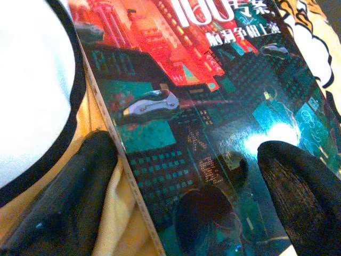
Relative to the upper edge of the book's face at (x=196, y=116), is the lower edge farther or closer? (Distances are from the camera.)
closer
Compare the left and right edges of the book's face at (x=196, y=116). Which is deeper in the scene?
right
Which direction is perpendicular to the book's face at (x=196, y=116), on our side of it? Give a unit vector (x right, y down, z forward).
[0.37, -0.27, -0.89]
